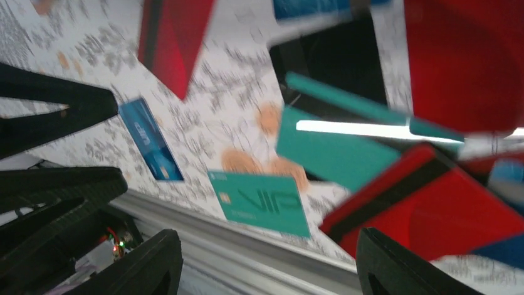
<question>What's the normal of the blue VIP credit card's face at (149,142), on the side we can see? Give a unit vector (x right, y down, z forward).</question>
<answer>x=-0.54, y=0.46, z=-0.70</answer>
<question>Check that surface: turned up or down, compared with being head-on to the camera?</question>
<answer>down</answer>
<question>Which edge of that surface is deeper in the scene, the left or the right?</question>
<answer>the left edge</answer>
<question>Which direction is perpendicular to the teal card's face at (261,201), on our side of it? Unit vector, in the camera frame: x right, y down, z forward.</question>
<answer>x=-0.55, y=0.45, z=-0.70</answer>
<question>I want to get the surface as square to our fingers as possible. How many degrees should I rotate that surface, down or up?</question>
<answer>turn it 6° up</answer>
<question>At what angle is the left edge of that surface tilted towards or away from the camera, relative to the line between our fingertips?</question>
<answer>31° away from the camera</answer>
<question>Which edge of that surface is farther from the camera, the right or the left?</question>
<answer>the left edge</answer>
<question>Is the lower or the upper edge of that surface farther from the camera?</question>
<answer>the lower edge</answer>
